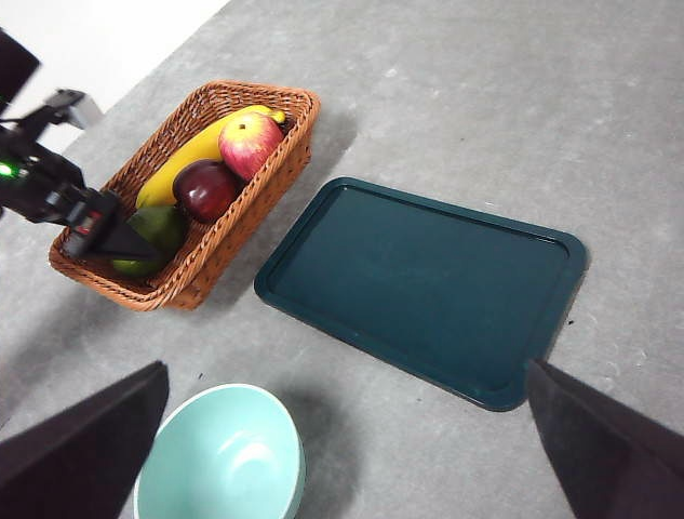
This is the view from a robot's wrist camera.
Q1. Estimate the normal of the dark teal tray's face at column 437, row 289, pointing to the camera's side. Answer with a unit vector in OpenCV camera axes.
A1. [-0.31, -0.57, -0.76]

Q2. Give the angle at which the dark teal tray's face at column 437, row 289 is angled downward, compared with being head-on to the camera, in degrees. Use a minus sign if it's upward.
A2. -32

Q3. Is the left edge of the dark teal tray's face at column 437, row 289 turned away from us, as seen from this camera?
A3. yes

